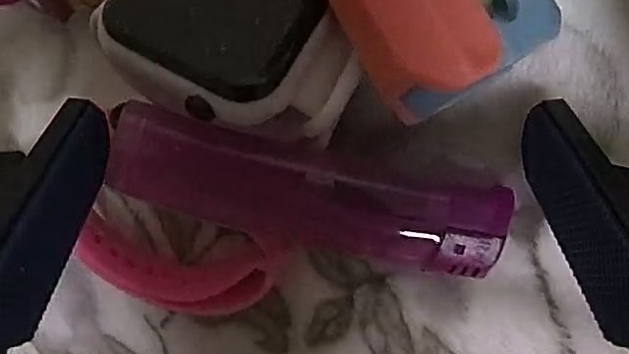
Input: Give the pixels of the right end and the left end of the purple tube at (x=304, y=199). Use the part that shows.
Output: (x=507, y=238) and (x=105, y=141)
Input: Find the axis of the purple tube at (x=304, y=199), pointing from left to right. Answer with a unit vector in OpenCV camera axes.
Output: [0.97, 0.24, -0.01]
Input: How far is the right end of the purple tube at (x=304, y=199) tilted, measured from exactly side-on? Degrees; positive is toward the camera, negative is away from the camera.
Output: 1
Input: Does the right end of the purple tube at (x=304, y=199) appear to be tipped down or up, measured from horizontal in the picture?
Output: Down.
